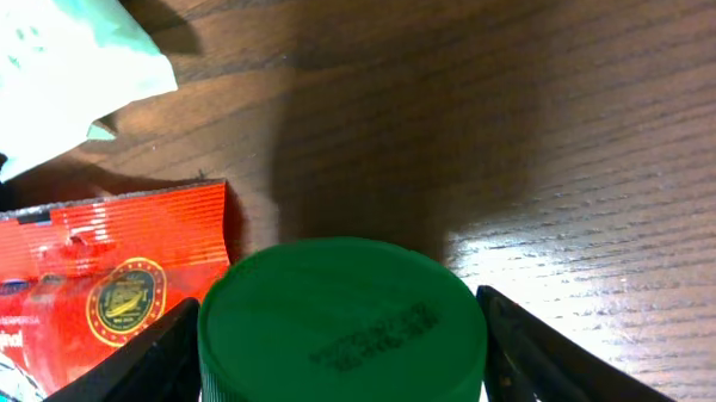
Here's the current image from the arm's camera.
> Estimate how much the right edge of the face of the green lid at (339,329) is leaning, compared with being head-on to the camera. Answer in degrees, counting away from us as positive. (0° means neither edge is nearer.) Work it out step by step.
Normal (right, down, forward): [0.07, -0.81, -0.59]
Result: 3
